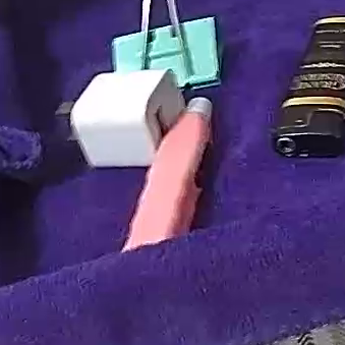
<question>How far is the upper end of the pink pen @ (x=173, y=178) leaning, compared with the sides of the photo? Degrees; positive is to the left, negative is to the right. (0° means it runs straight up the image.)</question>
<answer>-19</answer>
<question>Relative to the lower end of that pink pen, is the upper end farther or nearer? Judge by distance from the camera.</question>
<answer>farther</answer>
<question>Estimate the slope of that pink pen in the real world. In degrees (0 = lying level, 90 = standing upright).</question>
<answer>1 deg</answer>
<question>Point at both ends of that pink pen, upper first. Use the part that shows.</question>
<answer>(x=202, y=100) and (x=147, y=257)</answer>
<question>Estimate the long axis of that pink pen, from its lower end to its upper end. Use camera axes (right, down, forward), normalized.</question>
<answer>(0.23, -0.66, 0.71)</answer>
